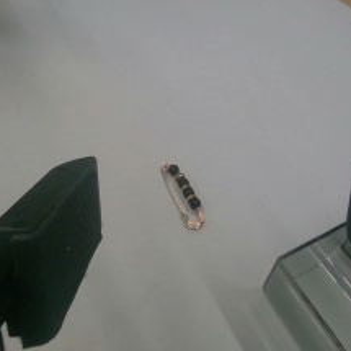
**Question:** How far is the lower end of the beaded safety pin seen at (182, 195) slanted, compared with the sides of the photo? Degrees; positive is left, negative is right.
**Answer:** -28

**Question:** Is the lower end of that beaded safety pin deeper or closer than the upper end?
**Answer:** Closer.

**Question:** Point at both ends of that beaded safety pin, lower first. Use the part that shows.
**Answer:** (200, 228) and (165, 163)

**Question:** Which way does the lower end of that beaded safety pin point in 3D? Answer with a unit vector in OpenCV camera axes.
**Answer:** x=0.40, y=0.74, z=-0.54

